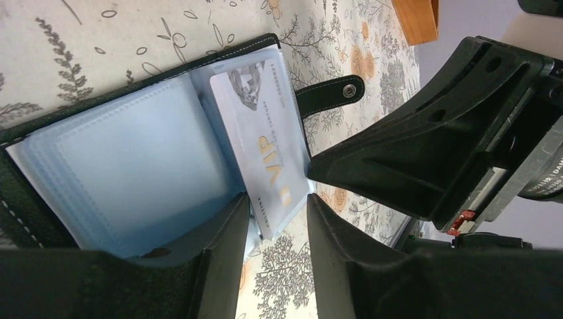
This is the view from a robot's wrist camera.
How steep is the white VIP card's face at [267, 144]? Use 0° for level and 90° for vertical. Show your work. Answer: Normal (right, down, forward): x=0.80, y=0.00, z=-0.60
Up: x=0.81, y=-0.01, z=-0.58
Result: 1 degree
